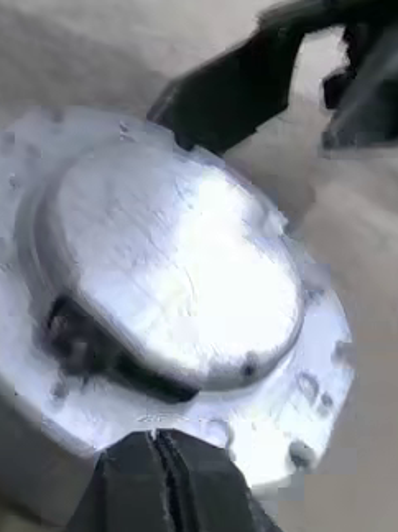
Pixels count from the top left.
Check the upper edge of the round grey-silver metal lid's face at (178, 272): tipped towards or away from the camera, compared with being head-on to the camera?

away

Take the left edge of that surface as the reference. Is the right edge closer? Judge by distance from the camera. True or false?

false

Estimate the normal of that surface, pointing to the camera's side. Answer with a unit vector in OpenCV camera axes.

x=0.49, y=-0.59, z=-0.64

